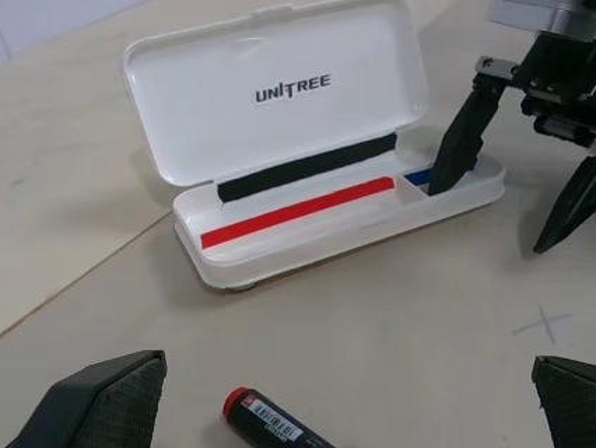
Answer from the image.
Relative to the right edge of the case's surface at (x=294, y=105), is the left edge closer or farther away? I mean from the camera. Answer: Closer.
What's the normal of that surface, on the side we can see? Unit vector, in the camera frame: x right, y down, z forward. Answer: [0.30, 0.17, -0.94]
